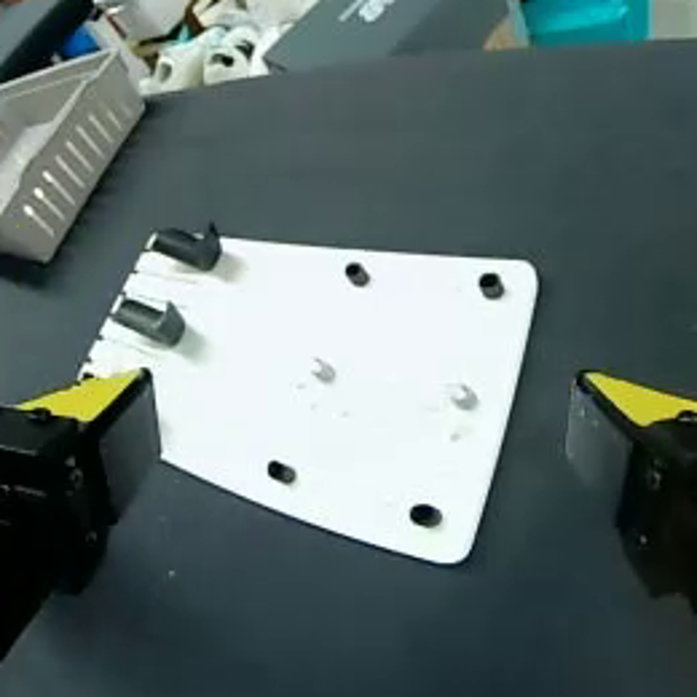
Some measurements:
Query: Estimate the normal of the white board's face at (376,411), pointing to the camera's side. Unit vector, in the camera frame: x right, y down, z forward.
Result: (-0.41, -0.39, -0.82)
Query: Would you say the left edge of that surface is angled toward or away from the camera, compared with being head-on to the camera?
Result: Away from the camera.
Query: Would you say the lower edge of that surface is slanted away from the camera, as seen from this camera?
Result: No.
